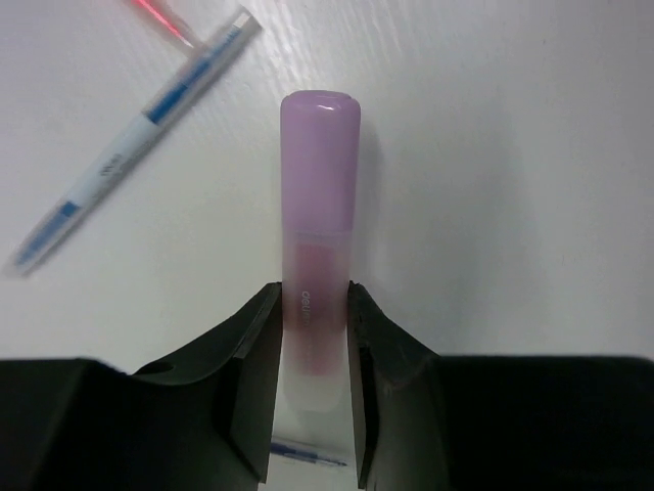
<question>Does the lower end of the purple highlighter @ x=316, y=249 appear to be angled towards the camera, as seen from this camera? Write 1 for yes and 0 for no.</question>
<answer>0</answer>
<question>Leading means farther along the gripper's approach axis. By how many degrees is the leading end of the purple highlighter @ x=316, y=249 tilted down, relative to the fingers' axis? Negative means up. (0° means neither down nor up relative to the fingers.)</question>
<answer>-63</answer>
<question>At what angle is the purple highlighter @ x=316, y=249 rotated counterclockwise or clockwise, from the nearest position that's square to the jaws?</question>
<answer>3° clockwise.</answer>
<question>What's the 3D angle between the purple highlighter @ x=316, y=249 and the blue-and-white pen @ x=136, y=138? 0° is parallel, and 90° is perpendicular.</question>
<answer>47°.</answer>
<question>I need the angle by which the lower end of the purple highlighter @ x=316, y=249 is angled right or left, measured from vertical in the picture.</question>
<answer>1° left.</answer>
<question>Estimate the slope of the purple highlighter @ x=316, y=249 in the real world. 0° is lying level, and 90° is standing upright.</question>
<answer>4°.</answer>
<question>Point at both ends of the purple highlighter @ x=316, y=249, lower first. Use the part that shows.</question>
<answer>x=312, y=409 and x=319, y=91</answer>
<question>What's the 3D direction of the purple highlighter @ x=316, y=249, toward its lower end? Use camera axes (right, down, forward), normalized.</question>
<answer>(-0.03, 0.92, 0.38)</answer>
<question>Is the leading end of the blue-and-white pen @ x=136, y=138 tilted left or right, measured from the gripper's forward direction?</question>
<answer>Right.</answer>
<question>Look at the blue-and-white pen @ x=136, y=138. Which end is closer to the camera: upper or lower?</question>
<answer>The upper end.</answer>
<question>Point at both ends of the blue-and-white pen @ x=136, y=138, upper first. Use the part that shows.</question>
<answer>x=253, y=16 and x=8, y=273</answer>
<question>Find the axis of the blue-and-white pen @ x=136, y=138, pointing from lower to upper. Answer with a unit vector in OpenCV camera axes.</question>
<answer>(0.76, -0.61, -0.24)</answer>
